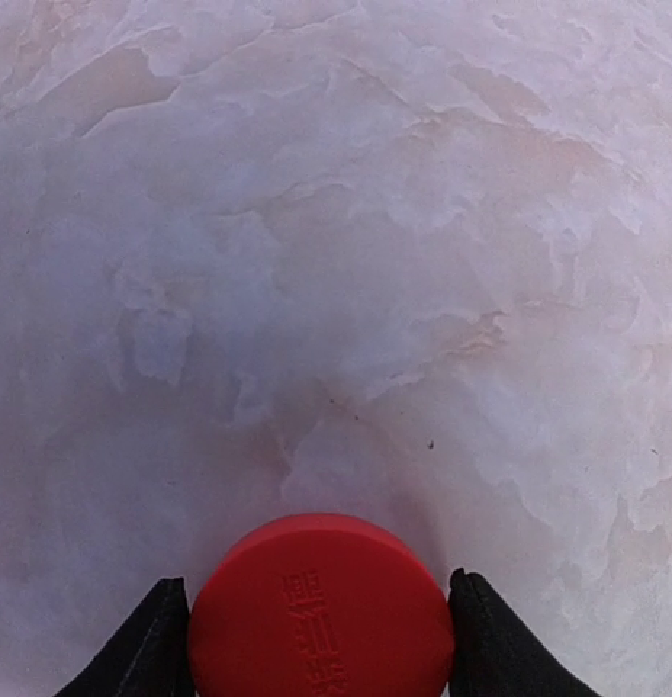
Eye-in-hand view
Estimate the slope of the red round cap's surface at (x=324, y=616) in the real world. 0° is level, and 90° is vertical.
4°
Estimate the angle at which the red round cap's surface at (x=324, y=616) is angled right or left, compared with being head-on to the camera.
right by 3°
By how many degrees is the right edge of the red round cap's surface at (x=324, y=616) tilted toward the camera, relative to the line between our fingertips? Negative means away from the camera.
-2
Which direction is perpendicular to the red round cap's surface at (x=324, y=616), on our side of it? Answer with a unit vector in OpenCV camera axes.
x=0.07, y=-0.25, z=-0.97
